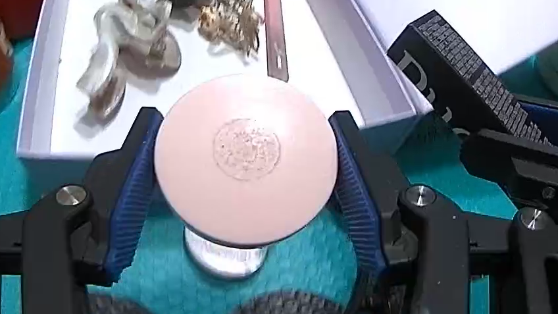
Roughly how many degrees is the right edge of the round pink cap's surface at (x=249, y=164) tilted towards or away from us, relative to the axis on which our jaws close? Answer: away by 1°
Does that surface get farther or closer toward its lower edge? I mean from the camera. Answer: closer
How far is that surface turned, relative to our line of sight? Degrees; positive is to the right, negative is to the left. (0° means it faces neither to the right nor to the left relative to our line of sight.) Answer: 3
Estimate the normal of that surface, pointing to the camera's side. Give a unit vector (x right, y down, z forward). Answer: (0.11, -0.34, -0.93)
